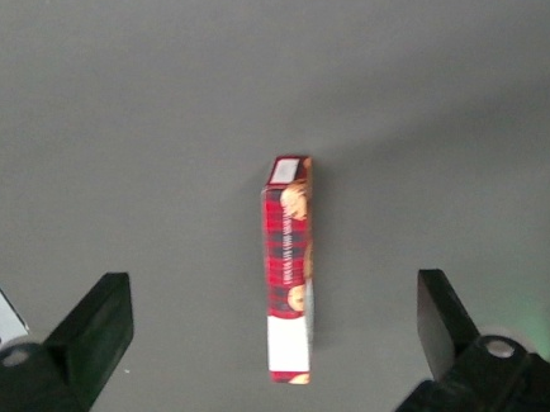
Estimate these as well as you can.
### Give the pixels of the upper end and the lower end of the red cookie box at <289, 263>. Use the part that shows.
<287, 156> and <291, 383>

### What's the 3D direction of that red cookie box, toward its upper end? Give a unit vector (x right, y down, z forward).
(-0.03, -0.90, -0.43)

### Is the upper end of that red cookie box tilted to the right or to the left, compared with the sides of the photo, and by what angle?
To the left by 1°.

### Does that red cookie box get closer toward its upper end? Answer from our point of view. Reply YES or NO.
YES

